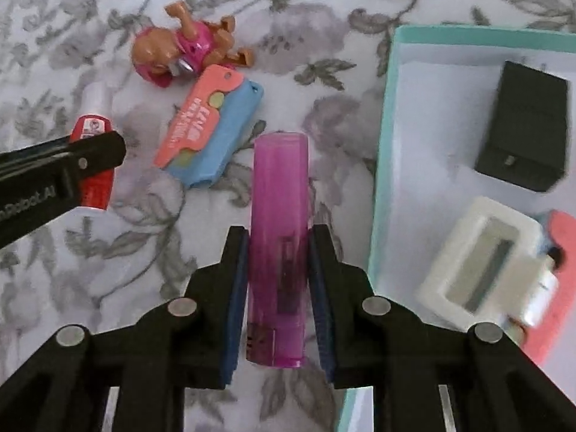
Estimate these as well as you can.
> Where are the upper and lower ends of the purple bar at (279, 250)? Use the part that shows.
(282, 132) and (274, 366)
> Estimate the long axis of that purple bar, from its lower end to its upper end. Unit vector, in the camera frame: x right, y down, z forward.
(0.03, -0.99, 0.16)
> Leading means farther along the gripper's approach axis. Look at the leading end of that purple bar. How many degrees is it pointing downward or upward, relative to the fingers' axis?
Upward by 54 deg.
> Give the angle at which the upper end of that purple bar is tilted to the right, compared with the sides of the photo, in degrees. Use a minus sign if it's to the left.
2
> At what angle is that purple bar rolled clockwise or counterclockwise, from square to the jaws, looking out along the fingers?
Clockwise by 2 deg.
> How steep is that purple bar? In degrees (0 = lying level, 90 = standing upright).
2 deg.
